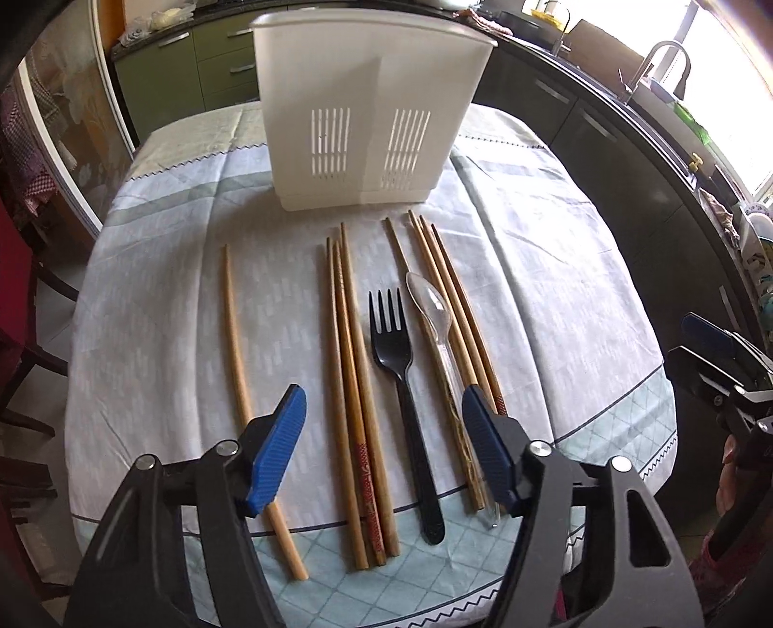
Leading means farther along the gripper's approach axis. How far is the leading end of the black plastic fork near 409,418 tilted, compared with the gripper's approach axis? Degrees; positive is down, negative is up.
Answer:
-54
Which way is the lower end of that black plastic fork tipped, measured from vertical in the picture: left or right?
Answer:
Right
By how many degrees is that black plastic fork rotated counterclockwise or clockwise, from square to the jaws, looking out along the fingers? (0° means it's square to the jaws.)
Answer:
15° counterclockwise
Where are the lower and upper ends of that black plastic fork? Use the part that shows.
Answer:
438,544 and 379,289
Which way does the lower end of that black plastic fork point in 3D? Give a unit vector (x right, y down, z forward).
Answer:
[0.21, 0.91, -0.36]
